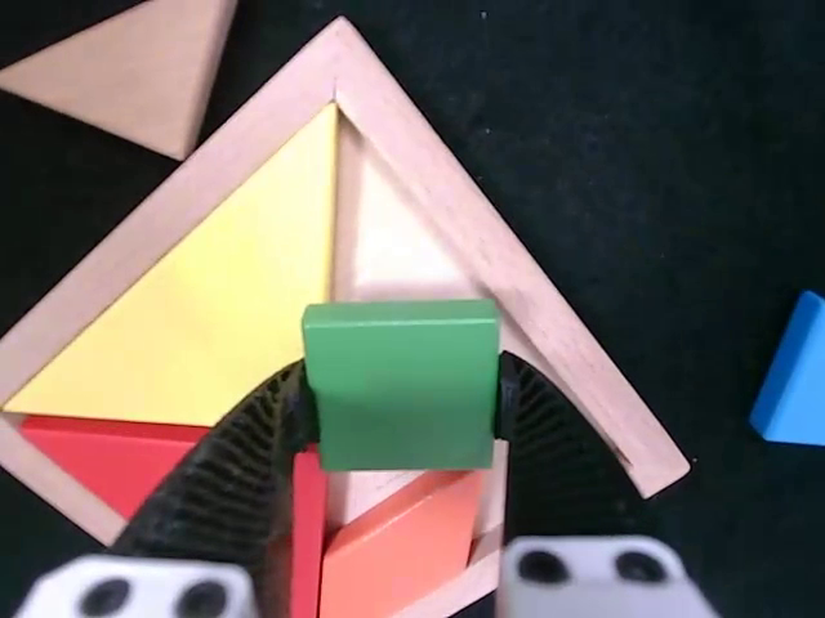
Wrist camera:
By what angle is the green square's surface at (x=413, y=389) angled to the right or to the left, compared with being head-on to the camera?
0°
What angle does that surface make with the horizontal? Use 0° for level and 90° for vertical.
3°
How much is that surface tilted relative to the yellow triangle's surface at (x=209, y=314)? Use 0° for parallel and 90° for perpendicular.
4°
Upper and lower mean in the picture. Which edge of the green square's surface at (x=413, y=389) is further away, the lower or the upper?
the lower edge
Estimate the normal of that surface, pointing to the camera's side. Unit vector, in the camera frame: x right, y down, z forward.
x=0.00, y=0.42, z=-0.91
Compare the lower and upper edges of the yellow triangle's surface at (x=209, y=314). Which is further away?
the lower edge
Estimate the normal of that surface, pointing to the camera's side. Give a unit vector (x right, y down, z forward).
x=0.05, y=0.37, z=-0.93
